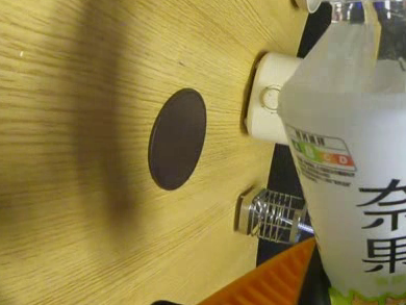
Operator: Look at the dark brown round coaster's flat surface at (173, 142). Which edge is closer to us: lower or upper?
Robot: The upper edge
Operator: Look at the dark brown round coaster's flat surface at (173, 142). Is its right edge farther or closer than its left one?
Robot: Farther
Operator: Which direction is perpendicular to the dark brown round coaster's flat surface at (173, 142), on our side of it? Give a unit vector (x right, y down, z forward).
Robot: (0.88, 0.22, -0.41)
